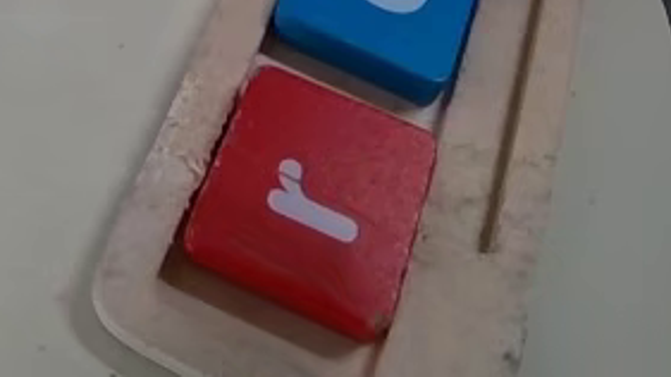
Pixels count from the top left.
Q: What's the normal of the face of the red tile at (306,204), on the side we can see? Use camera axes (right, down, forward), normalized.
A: [0.18, -0.36, -0.92]
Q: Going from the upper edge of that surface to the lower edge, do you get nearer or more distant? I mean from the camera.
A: Nearer
